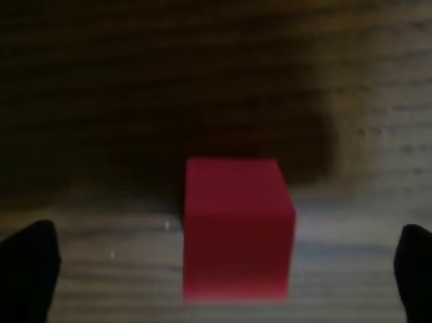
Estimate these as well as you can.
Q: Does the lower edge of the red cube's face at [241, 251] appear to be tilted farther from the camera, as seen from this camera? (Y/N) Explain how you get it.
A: Normal (right, down, forward): (0.03, 0.35, -0.93)
Result: Y
